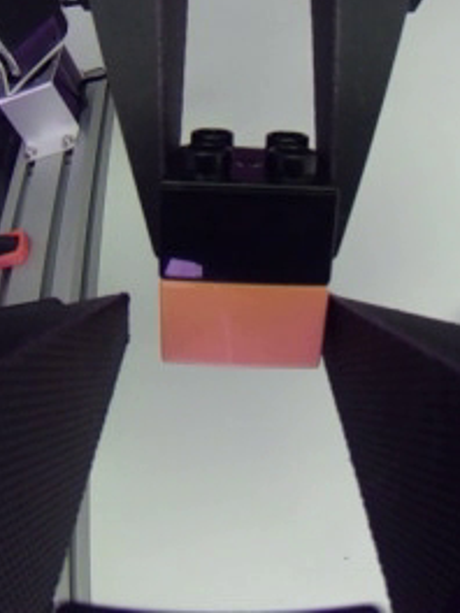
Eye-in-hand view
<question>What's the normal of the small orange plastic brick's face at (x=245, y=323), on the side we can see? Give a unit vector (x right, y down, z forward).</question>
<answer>x=-0.04, y=0.44, z=-0.90</answer>
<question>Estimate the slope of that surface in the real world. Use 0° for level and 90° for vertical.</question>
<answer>56 degrees.</answer>
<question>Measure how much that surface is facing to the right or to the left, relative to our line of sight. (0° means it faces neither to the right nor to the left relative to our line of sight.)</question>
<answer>1 degree left.</answer>
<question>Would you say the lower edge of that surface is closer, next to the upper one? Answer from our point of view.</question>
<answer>Nope.</answer>
